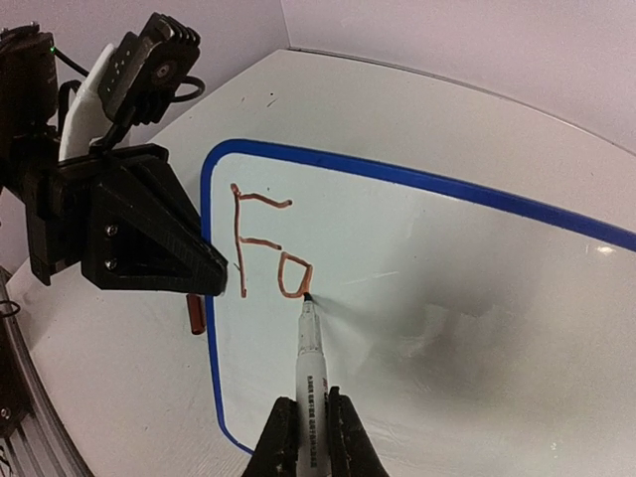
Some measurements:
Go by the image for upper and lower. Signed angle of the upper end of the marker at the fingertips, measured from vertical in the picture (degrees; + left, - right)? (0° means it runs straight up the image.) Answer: 2
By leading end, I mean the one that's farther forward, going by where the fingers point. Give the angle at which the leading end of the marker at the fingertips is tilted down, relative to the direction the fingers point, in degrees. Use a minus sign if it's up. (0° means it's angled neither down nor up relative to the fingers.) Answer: 6
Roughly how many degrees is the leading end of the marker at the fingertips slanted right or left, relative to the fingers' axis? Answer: 1° left
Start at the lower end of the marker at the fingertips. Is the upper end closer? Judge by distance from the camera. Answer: nope
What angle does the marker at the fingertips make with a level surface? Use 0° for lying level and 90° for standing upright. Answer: 32°
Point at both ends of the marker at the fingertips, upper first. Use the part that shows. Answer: <307, 293> and <314, 476>
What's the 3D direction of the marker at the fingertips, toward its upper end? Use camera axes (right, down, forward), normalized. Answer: (-0.04, -0.34, 0.94)
